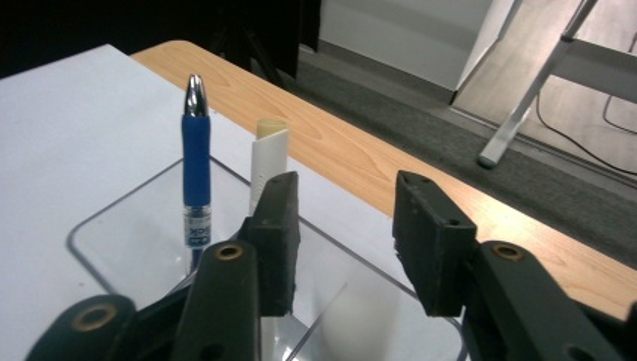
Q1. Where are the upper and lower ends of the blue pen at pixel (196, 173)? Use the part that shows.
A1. (195, 75) and (198, 270)

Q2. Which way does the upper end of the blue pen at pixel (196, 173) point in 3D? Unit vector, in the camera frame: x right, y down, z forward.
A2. (0.08, -0.96, -0.26)

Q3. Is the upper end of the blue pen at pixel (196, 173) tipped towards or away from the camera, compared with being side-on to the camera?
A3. towards the camera

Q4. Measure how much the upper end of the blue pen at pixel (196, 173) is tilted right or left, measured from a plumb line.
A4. 15 degrees right

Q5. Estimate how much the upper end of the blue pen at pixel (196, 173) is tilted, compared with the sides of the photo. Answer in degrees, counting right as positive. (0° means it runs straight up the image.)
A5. -1

